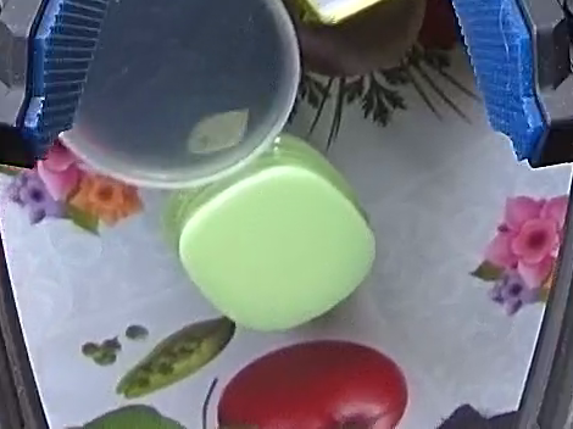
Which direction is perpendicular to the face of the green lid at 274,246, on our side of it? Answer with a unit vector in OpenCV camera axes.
[0.14, 0.27, -0.95]
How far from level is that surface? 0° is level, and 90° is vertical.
1 degree
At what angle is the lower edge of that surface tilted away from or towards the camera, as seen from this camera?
away from the camera by 19 degrees
